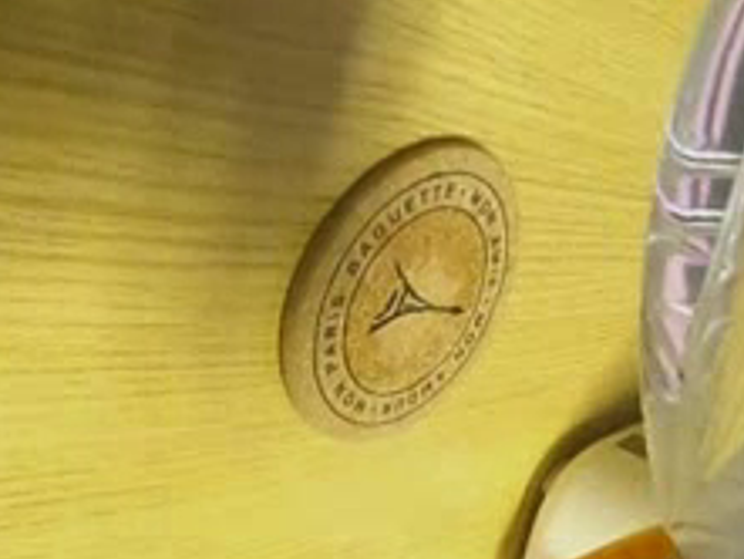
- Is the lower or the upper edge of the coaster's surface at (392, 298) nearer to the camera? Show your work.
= Normal (right, down, forward): (0.71, 0.27, -0.65)
Result: upper
